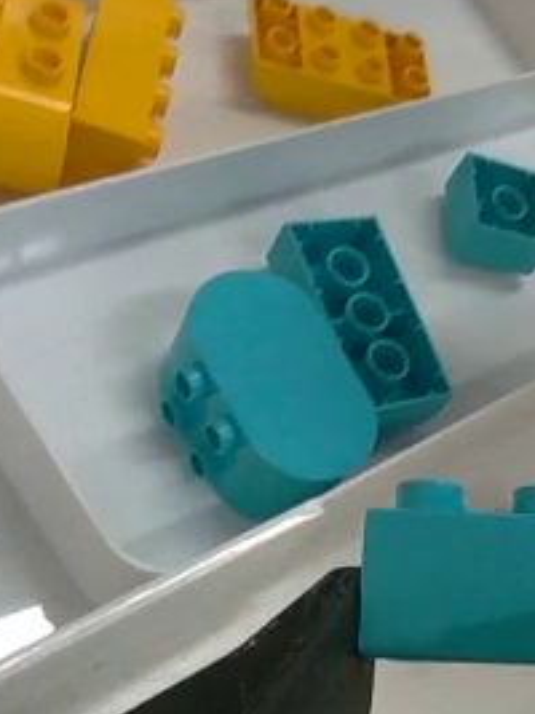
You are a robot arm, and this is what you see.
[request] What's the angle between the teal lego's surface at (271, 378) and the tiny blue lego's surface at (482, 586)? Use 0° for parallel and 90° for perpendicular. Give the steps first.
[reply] Normal (right, down, forward): [0.30, -0.49, -0.82]
Other normal: [-0.17, -0.23, -0.96]
Result: 32 degrees
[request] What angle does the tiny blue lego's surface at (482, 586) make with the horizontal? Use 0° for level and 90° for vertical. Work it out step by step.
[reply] Normal (right, down, forward): [-0.17, -0.23, -0.96]
Up: [0.29, -0.47, -0.83]
Result: 32 degrees
